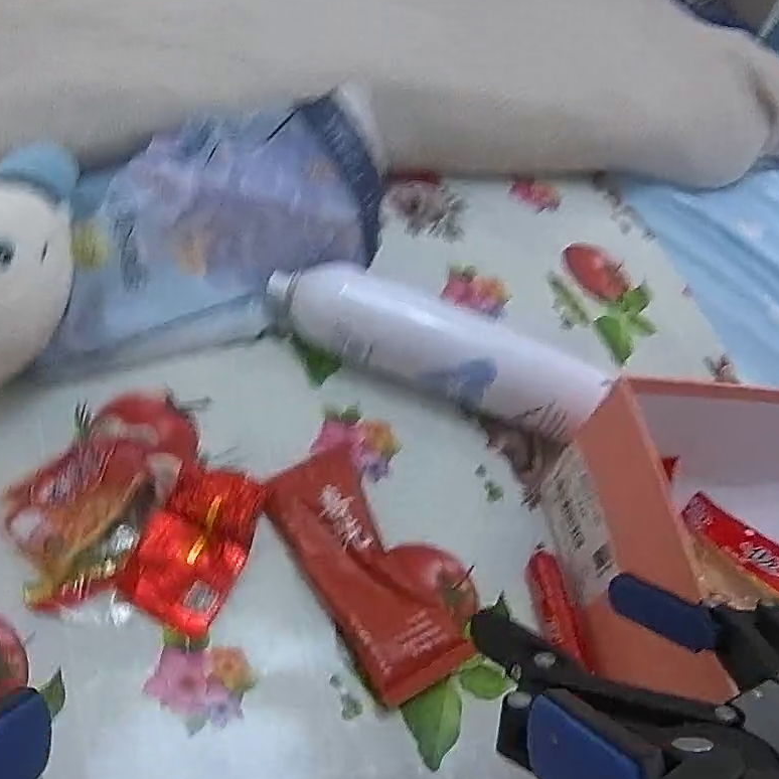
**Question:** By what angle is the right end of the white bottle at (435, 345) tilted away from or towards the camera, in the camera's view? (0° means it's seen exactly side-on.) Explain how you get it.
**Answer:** Ends: right (597, 416); left (269, 281)
Axis, left to right (right, down, forward): (0.93, 0.37, 0.05)
Result: away from the camera by 5 degrees

